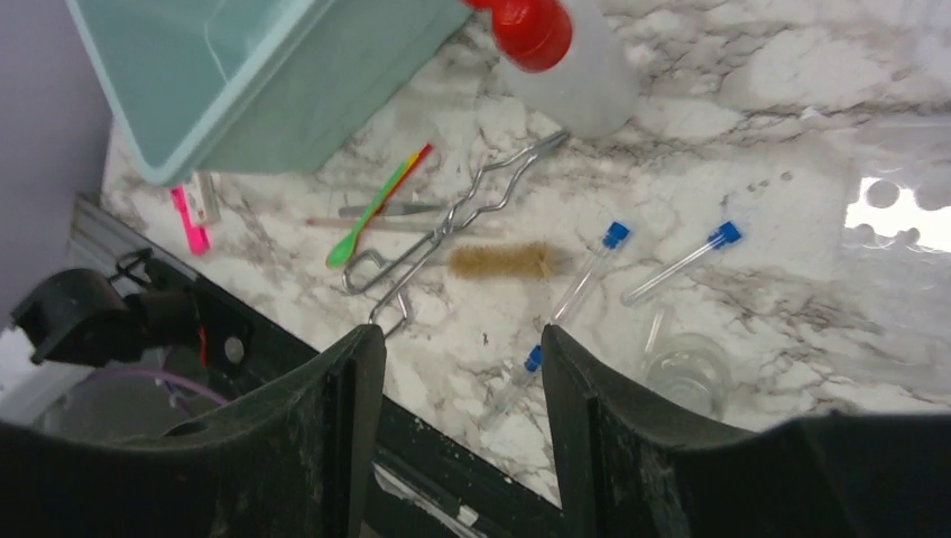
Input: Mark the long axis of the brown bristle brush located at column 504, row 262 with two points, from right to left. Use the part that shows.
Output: column 562, row 261 and column 448, row 263
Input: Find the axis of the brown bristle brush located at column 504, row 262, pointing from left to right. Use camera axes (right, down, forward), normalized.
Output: (0.90, -0.01, -0.44)
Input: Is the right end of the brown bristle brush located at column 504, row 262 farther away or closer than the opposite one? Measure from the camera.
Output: Closer
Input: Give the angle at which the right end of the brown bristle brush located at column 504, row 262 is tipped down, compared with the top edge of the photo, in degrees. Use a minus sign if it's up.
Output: -1
